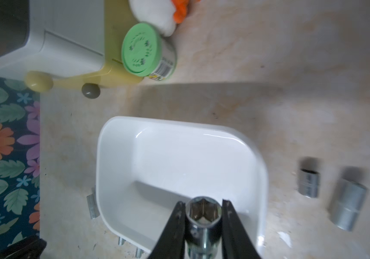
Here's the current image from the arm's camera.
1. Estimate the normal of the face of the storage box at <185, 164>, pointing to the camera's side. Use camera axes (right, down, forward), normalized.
[-0.46, 0.06, -0.89]
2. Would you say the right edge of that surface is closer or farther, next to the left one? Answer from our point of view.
Closer
